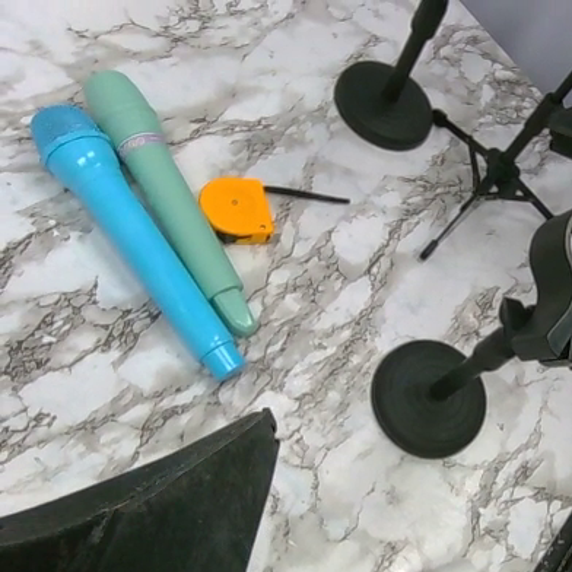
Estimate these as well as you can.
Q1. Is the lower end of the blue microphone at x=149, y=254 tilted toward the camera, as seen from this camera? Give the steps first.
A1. Ends: lower x=232, y=375; upper x=47, y=107
Axis, upper to lower (right, down, forward): (0.53, 0.82, -0.23)
Result: Yes.

